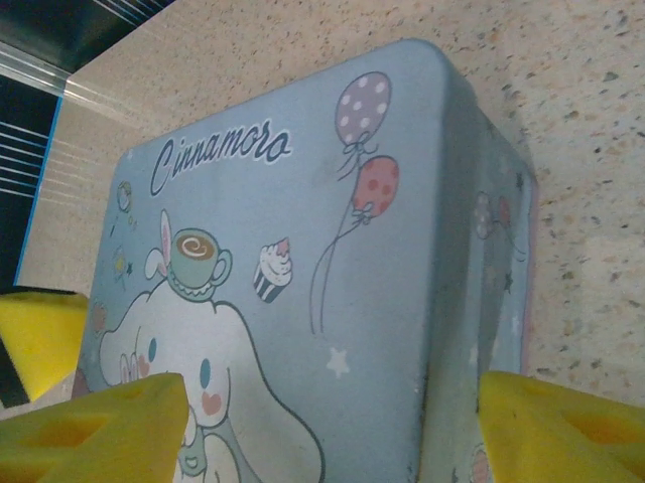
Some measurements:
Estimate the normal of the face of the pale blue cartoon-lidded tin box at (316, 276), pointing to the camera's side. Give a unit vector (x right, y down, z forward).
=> x=-0.64, y=-0.19, z=-0.74
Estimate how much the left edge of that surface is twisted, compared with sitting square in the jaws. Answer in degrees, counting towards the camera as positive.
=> -39
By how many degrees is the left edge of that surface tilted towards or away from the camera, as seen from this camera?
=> Away by 41°.
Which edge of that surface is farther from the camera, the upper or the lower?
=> Upper.
